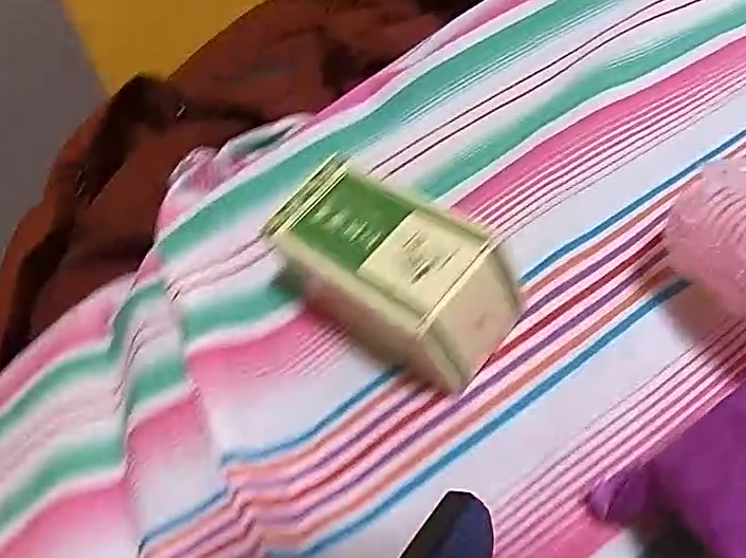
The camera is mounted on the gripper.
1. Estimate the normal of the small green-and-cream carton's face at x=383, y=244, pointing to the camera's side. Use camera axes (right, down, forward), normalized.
x=-0.42, y=-0.57, z=-0.70
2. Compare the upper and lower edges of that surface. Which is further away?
upper
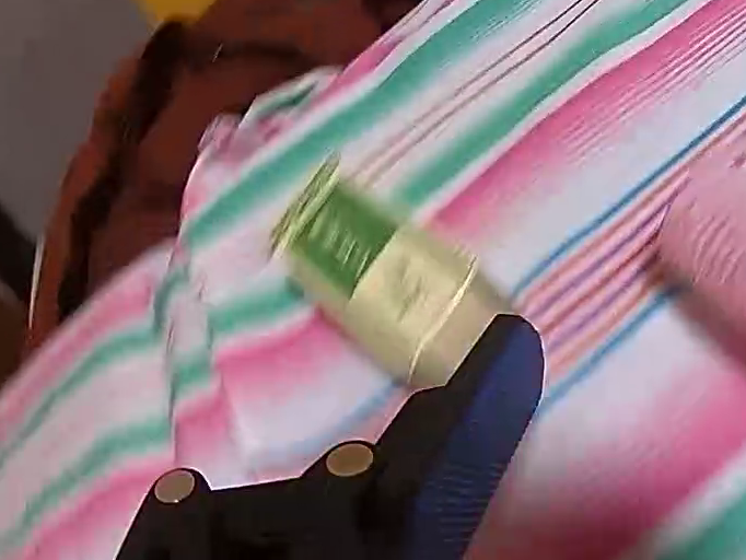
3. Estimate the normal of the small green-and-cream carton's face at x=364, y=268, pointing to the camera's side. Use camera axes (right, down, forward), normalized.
x=-0.55, y=-0.42, z=-0.72
